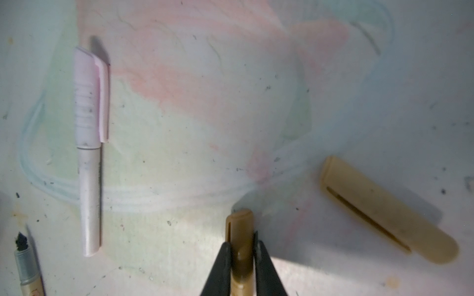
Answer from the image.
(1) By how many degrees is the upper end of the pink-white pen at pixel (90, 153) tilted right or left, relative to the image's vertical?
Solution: 1 degree right
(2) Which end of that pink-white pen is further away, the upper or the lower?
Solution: Lower
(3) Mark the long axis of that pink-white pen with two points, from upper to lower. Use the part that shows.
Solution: (92, 51) and (88, 256)
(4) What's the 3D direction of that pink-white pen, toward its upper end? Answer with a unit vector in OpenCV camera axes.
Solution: [0.19, -0.97, -0.16]
